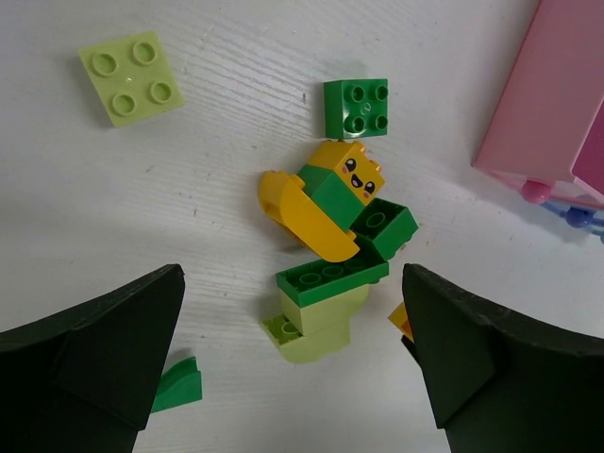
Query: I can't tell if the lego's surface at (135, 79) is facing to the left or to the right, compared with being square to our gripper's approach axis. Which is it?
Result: Right.
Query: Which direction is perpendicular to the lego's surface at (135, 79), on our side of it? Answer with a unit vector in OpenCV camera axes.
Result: (0.42, 0.25, -0.87)
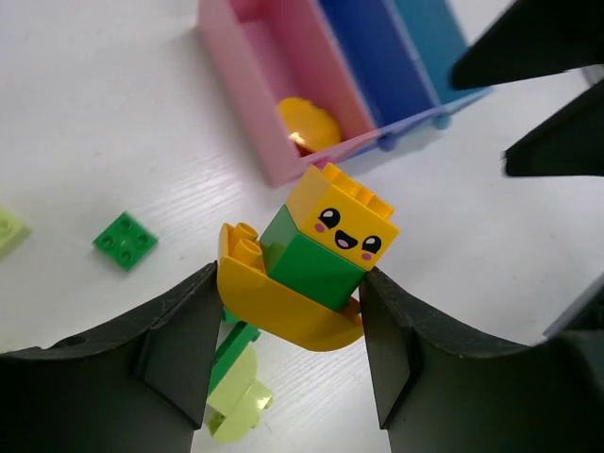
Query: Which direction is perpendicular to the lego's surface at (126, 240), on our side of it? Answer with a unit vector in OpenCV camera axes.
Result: (0.37, -0.17, -0.91)
